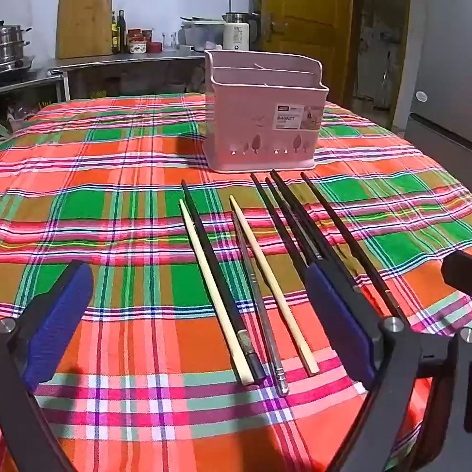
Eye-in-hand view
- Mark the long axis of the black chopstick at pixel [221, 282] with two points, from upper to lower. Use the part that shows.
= [181, 181] and [261, 382]
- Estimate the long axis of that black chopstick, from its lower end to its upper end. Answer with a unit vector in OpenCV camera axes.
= (-0.33, -0.63, 0.70)
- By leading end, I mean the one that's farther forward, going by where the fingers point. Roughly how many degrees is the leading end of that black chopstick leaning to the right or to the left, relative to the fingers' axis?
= 14 degrees left
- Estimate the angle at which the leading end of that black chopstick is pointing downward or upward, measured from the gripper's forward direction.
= 15 degrees up
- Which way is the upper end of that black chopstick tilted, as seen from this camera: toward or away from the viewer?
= away
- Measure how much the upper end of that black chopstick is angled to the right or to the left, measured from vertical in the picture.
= 22 degrees left
